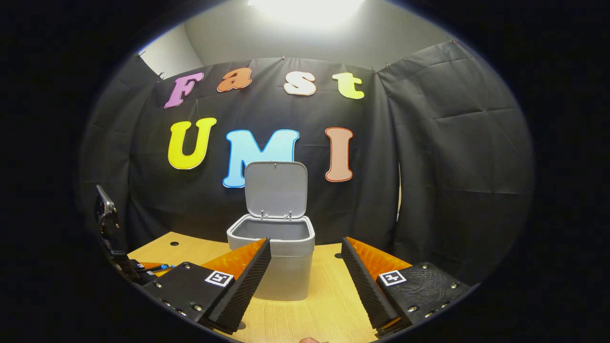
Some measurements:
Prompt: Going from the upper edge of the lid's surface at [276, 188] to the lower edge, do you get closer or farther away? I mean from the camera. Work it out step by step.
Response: Normal (right, down, forward): x=0.10, y=0.14, z=-0.99
Result: farther away

